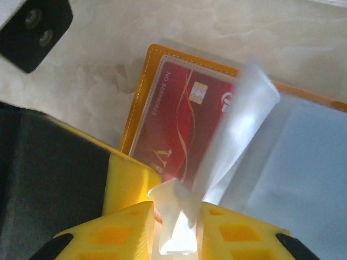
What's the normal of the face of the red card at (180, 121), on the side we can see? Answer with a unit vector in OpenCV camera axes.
[-0.46, -0.05, -0.89]

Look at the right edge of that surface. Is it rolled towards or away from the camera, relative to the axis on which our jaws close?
Towards.

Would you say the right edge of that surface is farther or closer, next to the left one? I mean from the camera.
Closer.

